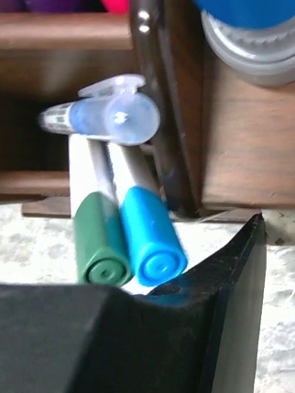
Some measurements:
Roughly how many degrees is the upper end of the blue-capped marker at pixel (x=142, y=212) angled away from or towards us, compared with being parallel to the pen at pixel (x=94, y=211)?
Towards by 2 deg
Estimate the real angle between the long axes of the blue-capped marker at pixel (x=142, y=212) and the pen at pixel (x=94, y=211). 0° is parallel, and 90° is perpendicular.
2 deg
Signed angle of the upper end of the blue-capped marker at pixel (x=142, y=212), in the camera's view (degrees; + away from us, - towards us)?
51
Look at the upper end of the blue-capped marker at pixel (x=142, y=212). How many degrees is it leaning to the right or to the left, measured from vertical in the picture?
Left by 18 deg
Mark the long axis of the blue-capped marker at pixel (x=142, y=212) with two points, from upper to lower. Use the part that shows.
(x=120, y=140) and (x=165, y=282)
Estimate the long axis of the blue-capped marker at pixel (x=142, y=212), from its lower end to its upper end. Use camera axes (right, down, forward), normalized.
[-0.20, -0.60, 0.78]
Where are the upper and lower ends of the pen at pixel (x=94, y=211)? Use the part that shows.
(x=84, y=134) and (x=106, y=288)
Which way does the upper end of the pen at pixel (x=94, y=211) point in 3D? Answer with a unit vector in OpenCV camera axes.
[-0.18, -0.58, 0.79]
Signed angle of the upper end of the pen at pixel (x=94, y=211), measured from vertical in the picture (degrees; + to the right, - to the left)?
-8
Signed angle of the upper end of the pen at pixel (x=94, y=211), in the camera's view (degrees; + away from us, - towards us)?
55
